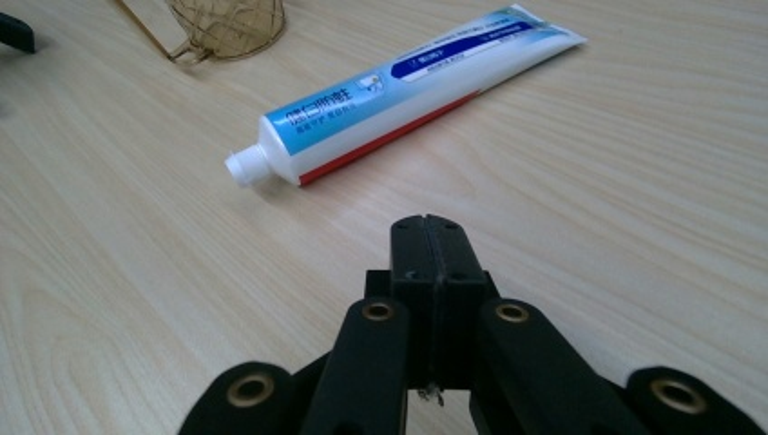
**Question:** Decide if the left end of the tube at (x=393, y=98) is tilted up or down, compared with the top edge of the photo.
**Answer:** Down

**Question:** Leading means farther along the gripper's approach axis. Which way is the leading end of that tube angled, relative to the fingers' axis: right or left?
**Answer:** Right

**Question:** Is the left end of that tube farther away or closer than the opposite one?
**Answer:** Closer

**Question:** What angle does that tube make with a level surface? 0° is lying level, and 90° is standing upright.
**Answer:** 5 degrees

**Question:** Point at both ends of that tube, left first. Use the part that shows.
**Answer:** (x=233, y=176) and (x=575, y=9)

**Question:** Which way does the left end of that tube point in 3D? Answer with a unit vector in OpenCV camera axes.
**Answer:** (-0.83, 0.49, -0.27)

